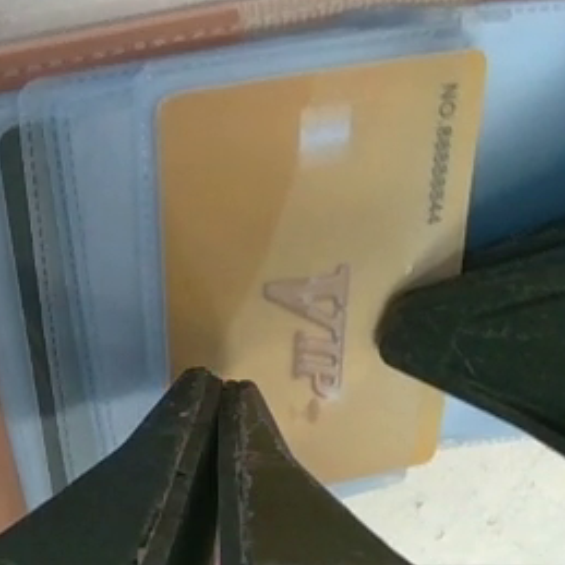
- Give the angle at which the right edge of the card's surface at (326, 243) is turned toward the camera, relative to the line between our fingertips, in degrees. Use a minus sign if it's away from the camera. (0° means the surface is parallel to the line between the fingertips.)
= -21
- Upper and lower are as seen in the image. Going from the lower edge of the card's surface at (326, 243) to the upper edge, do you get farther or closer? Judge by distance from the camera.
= Closer
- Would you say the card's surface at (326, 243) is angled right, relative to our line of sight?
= Yes
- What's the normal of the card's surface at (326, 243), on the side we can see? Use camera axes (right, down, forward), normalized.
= x=0.38, y=0.50, z=-0.78
